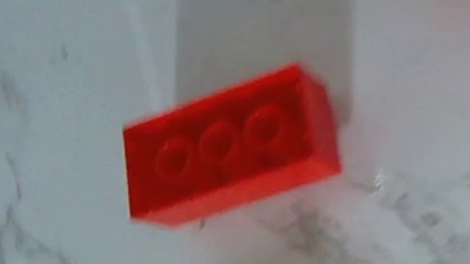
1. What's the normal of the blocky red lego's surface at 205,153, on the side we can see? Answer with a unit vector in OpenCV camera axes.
(-0.55, -0.28, -0.79)
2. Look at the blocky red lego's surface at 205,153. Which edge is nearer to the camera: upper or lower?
lower
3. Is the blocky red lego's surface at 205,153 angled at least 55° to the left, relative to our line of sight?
no
